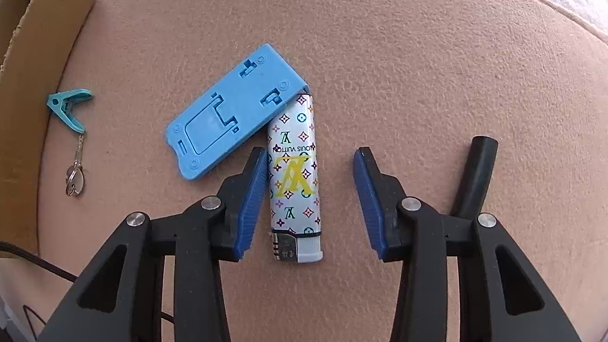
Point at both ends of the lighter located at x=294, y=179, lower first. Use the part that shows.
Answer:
x=297, y=263 and x=292, y=94
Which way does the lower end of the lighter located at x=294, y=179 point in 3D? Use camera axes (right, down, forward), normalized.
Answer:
x=0.03, y=1.00, z=-0.03
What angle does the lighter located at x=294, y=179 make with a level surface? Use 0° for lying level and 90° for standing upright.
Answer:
0 degrees
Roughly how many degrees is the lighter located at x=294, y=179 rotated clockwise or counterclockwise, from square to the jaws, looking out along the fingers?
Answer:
2 degrees CCW
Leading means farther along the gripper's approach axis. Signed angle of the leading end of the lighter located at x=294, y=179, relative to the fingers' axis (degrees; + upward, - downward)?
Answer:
55
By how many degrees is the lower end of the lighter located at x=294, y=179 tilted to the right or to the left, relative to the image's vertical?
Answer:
2 degrees right
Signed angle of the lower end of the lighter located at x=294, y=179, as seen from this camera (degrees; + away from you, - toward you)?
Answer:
0
